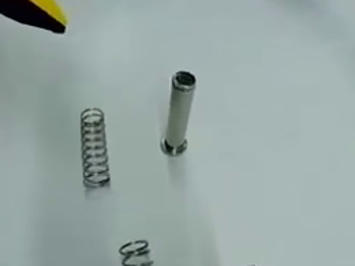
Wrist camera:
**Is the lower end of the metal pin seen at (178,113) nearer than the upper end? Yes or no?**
no

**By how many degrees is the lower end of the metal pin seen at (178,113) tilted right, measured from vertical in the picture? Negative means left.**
-9

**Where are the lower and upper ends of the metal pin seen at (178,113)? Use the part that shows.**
(171,156) and (185,71)

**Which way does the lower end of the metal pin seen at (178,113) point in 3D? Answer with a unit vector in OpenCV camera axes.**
x=-0.11, y=0.60, z=0.80

